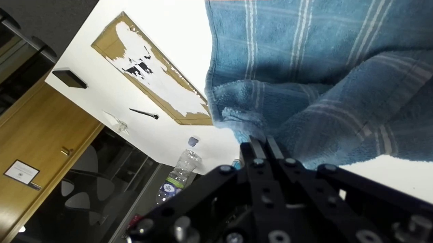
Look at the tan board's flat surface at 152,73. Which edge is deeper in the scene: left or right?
Left
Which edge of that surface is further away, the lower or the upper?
Lower
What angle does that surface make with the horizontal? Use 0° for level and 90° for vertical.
0 degrees
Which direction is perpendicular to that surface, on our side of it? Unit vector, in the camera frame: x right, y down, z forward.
[-0.47, 0.79, -0.40]
